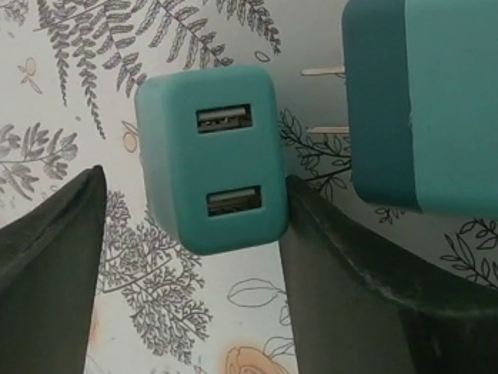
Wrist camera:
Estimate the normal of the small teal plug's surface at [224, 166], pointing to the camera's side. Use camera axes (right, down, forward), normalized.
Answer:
[0.24, 0.22, -0.94]
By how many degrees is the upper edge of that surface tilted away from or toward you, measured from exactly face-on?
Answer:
11° toward.
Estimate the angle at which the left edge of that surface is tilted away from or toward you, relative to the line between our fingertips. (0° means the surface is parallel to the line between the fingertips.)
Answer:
9° toward.
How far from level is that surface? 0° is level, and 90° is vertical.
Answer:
55°.
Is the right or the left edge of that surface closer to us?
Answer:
Left.
